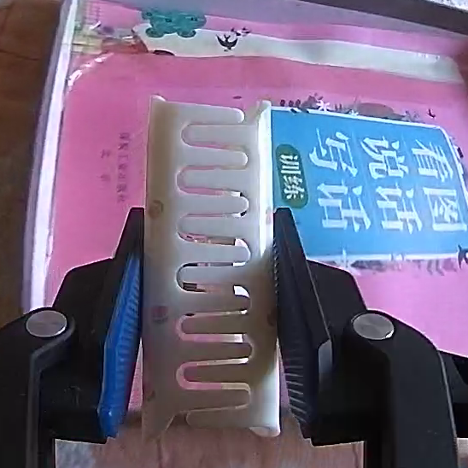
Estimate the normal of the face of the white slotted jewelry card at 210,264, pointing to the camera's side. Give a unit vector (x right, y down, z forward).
x=0.13, y=-0.08, z=-0.99
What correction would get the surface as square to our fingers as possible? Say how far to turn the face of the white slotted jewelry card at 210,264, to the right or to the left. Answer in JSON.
{"turn": "left", "degrees": 5}
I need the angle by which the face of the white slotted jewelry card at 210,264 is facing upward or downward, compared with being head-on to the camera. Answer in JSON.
{"direction": "up", "degrees": 1}
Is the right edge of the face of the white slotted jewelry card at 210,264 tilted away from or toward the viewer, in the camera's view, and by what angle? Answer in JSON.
{"direction": "away", "degrees": 5}
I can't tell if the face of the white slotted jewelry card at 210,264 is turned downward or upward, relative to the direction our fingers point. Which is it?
up
